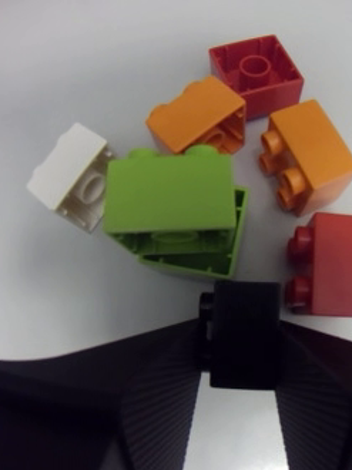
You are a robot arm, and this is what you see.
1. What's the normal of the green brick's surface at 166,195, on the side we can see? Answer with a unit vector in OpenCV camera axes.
[-0.11, -0.21, -0.97]
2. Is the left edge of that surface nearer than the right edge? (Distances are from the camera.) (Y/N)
N
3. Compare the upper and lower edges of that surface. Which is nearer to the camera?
Lower
